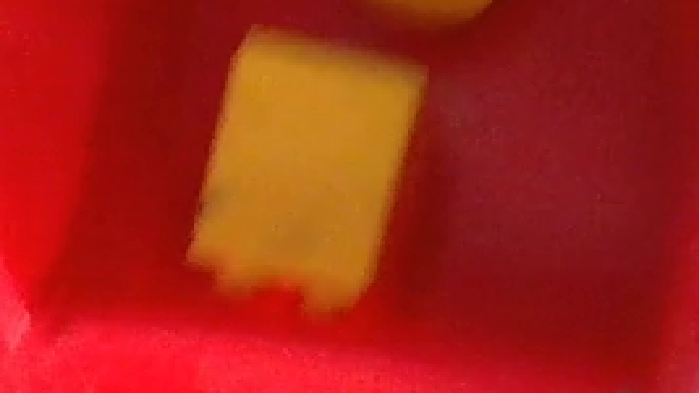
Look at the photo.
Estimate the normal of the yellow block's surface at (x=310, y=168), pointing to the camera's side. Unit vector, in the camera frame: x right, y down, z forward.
x=-0.19, y=-0.22, z=-0.96

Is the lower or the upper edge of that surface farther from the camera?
upper

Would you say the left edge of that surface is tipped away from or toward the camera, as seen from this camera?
away

